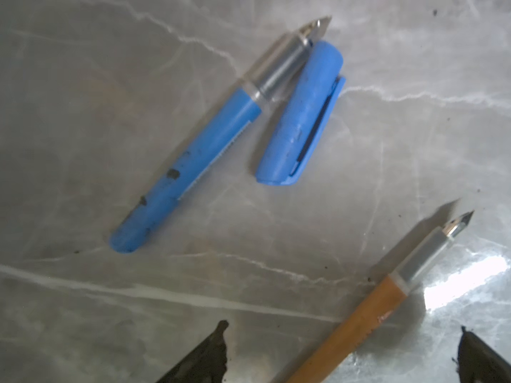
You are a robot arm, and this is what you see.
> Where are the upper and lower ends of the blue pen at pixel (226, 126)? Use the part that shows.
(327, 12) and (115, 250)
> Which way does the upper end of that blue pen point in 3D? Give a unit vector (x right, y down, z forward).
x=0.66, y=-0.74, z=-0.14
